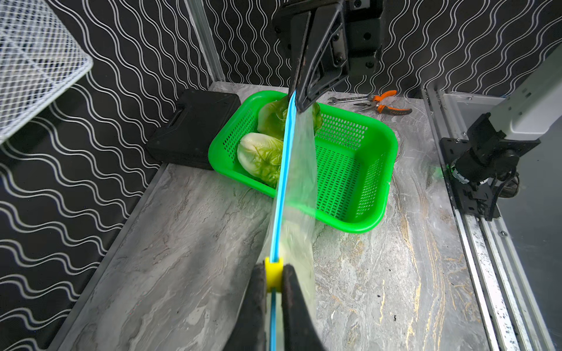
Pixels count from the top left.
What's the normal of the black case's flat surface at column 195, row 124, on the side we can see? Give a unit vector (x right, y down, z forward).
[-0.04, -0.52, -0.85]
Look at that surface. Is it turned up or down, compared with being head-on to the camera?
up
